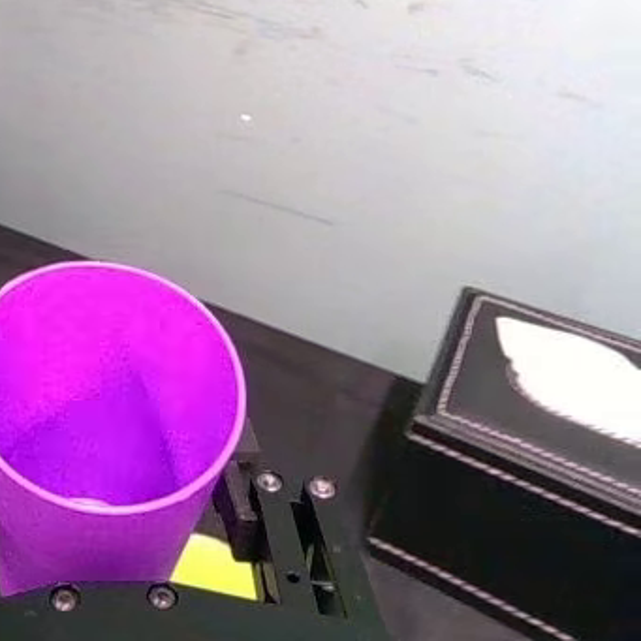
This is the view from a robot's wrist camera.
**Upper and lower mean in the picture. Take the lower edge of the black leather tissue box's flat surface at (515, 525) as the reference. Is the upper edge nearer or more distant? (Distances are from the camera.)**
Nearer.

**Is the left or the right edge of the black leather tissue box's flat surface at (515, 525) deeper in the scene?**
The left edge.

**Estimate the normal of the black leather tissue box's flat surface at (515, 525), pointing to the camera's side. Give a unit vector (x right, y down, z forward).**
x=-0.32, y=0.52, z=-0.79

